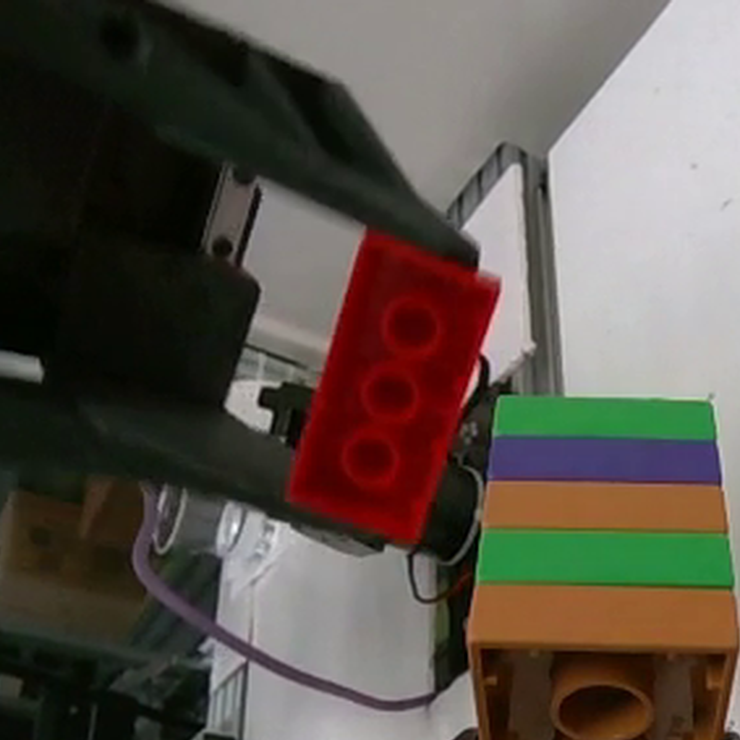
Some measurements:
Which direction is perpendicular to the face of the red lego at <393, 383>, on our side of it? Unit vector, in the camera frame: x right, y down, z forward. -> [-0.13, 0.15, -0.98]
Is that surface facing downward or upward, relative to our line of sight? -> downward
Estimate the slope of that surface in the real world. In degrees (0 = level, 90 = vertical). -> 68 degrees
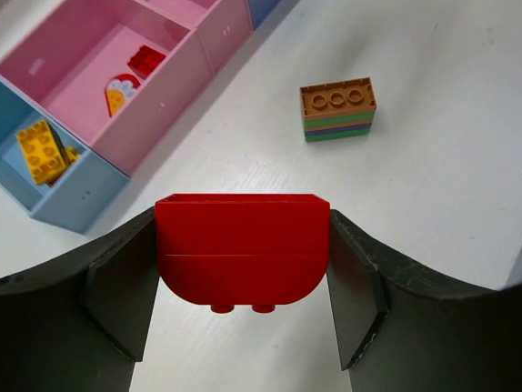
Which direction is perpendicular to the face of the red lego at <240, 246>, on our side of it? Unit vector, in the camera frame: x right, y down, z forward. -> [0.02, 0.13, -0.99]
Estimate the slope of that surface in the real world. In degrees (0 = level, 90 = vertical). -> 27 degrees
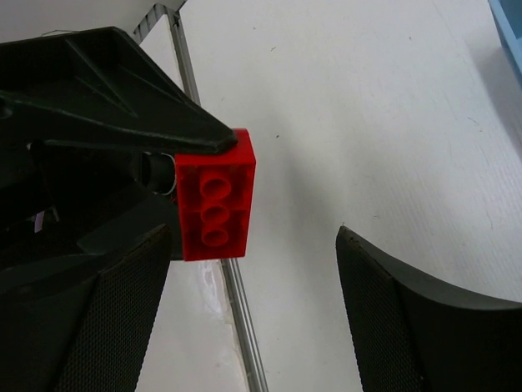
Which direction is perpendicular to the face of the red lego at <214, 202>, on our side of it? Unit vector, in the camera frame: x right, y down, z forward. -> [0.15, 0.68, -0.71]
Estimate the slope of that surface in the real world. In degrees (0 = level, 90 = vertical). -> 66 degrees
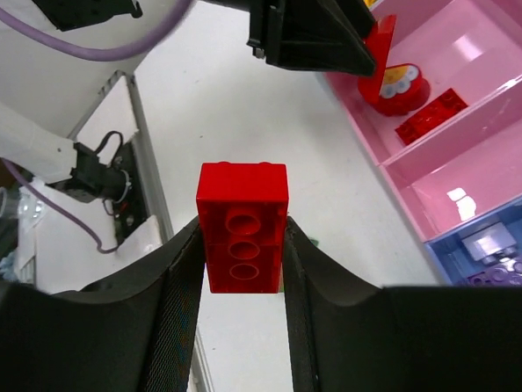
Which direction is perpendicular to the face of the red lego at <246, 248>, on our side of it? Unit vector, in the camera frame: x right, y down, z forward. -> [0.00, 0.69, -0.73]
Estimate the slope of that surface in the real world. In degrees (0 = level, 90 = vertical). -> 65 degrees
